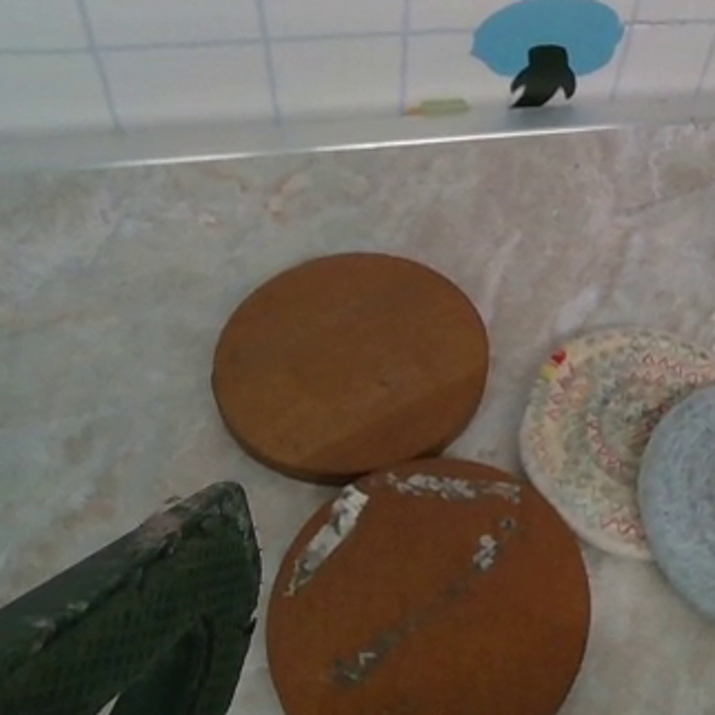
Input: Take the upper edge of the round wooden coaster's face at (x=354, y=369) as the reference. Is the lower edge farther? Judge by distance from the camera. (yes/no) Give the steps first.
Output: Normal (right, down, forward): x=-0.04, y=-0.57, z=-0.82
Result: No.
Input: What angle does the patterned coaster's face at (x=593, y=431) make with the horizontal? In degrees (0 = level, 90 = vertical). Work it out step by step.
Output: Normal (right, down, forward): x=0.04, y=-0.51, z=-0.86
Up: x=-0.05, y=-0.57, z=-0.82
Result: 6°.
